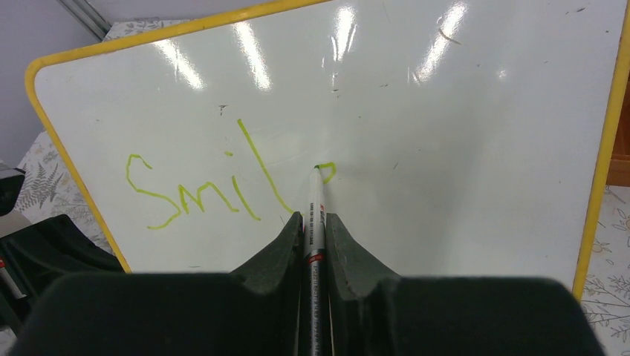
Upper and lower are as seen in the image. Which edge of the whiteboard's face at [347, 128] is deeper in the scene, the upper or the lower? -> the lower edge
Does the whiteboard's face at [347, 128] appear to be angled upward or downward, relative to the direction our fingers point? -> upward
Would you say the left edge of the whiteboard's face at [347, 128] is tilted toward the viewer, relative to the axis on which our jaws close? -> no
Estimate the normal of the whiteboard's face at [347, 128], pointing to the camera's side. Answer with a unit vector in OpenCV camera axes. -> [-0.18, 0.46, -0.87]
